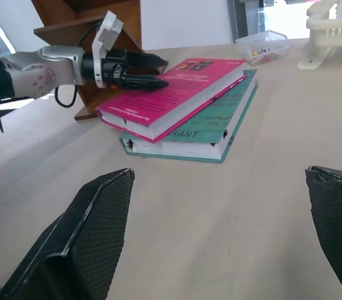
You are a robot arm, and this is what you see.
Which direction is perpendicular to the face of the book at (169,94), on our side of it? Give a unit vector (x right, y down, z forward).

x=-0.25, y=-0.78, z=-0.57

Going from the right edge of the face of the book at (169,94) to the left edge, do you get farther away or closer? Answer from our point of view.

Farther away

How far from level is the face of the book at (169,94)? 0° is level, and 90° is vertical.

2°

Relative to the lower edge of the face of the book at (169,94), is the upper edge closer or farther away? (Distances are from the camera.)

Farther away

